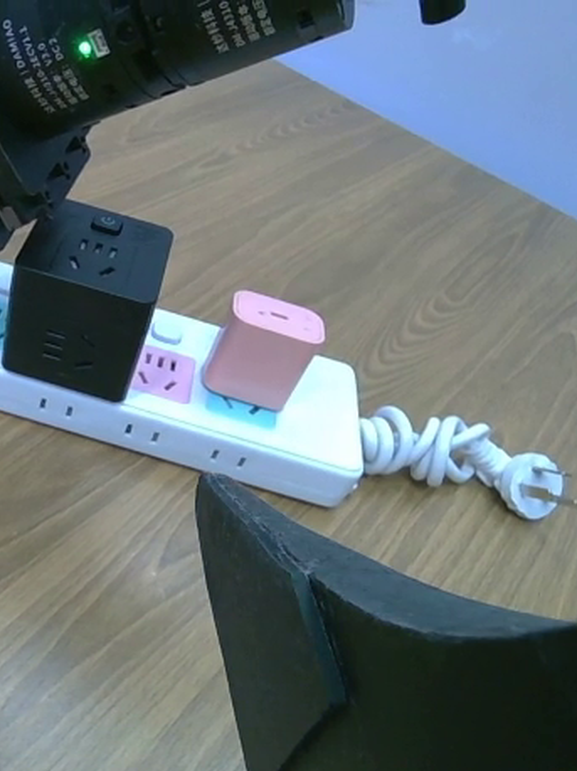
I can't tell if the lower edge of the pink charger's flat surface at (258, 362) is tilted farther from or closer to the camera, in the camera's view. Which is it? farther from the camera
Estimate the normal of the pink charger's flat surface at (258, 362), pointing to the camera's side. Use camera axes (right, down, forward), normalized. (0.00, 0.64, -0.77)
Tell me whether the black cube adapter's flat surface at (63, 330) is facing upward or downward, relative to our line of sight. downward
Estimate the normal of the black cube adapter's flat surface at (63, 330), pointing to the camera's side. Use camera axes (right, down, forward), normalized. (0.02, 0.67, -0.74)
